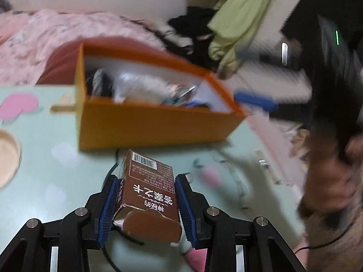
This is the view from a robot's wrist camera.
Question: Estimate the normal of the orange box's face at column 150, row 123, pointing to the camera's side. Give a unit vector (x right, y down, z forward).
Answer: (0.39, 0.81, -0.44)

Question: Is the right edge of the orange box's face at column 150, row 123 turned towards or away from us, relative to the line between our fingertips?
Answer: Away.

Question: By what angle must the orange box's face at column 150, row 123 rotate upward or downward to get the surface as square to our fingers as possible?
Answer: Turn it up by 42°.

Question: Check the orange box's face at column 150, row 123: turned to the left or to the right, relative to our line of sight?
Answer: Right.

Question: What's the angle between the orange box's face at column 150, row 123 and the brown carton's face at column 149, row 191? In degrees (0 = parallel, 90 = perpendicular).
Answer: 72°.

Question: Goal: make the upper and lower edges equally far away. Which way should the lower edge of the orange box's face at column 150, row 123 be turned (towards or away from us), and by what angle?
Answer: Turn it towards us by 54°.

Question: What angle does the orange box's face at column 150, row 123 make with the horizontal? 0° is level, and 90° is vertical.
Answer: 85°.

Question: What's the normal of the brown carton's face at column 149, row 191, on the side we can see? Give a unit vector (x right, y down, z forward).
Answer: (0.48, -0.80, -0.35)

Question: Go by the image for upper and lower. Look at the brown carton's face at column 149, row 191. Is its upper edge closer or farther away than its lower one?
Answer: Farther away.

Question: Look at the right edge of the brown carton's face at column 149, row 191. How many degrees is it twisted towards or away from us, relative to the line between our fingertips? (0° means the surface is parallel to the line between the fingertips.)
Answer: Away by 23°.

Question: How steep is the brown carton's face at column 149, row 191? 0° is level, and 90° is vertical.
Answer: 17°.

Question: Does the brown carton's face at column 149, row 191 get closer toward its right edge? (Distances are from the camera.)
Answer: Nope.

